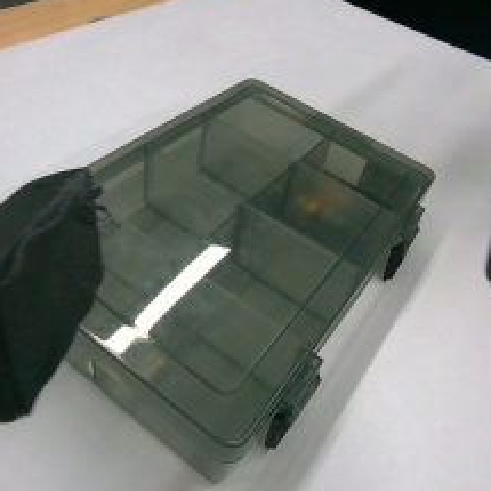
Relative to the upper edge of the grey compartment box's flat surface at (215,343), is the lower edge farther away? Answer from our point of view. no
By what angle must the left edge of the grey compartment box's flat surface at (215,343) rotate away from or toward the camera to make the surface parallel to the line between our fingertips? turn it 7 degrees away from the camera
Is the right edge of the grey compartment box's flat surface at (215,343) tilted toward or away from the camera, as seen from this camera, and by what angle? 4 degrees away
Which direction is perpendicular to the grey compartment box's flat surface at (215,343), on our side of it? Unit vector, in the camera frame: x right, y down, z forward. x=0.11, y=-0.72, z=-0.68
